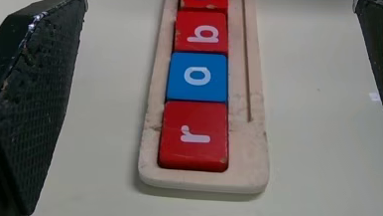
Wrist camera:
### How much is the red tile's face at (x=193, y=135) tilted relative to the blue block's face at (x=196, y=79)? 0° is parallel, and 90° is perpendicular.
2°.

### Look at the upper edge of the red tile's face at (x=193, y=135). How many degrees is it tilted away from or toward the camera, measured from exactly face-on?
28° away.

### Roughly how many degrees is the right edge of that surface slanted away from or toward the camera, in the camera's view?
3° away.

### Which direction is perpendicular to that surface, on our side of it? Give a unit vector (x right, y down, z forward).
[0.03, -0.53, -0.85]

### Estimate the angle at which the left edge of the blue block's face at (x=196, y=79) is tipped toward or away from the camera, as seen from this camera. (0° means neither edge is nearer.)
2° toward.

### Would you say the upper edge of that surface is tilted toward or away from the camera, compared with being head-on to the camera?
Away.

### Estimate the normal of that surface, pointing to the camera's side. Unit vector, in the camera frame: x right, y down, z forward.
[0.03, -0.55, -0.83]

